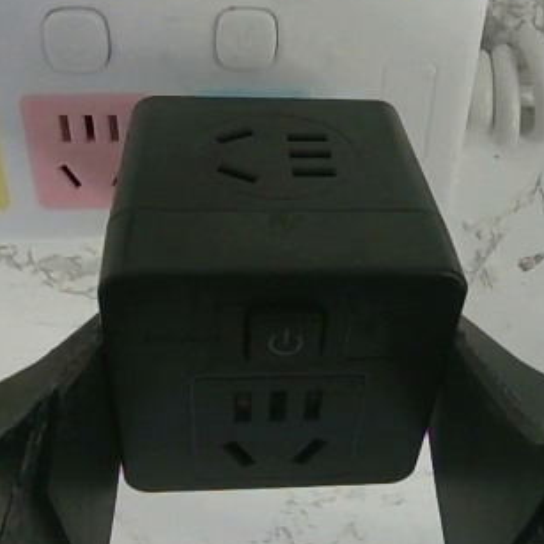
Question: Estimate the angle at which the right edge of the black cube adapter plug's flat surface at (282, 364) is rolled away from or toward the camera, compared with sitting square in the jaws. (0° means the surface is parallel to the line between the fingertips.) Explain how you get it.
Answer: Normal (right, down, forward): [0.04, 0.61, -0.79]
Line between the fingertips: [1.00, 0.00, -0.03]
Result: away from the camera by 4 degrees

